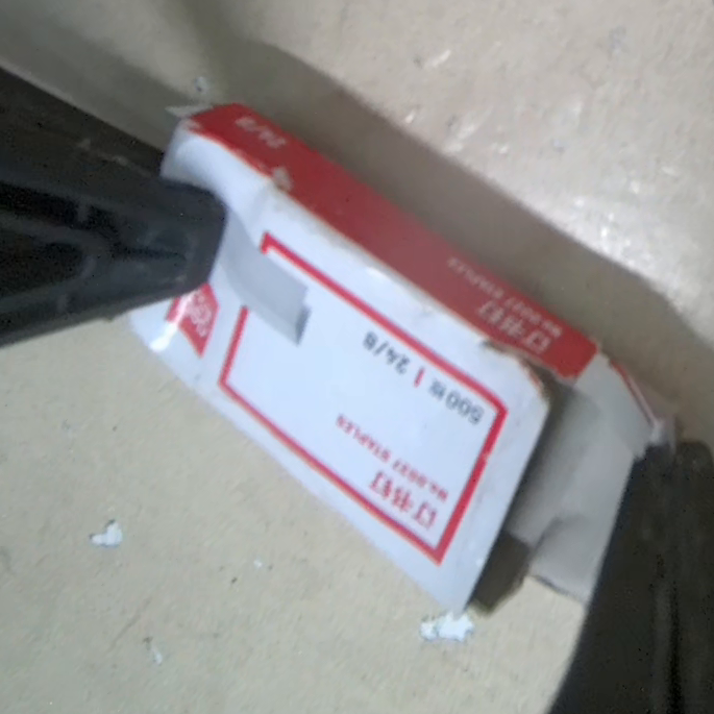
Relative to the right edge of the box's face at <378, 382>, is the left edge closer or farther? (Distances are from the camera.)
Farther.

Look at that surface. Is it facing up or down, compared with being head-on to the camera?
Down.

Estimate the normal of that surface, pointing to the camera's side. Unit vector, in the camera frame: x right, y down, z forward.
[-0.65, 0.38, -0.66]

